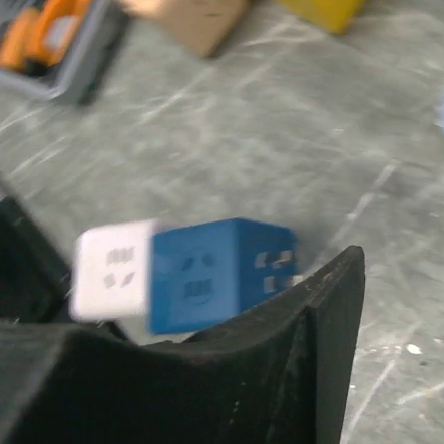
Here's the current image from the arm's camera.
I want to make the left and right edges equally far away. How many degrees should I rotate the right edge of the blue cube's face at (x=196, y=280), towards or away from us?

Turn it 42° away from us

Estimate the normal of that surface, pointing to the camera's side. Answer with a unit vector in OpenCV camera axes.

(-0.64, -0.15, -0.76)

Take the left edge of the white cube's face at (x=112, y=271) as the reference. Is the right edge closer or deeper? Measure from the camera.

Closer

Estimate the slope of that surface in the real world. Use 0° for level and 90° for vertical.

0°

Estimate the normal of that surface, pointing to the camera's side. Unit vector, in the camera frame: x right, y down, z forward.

(-0.63, -0.15, -0.77)

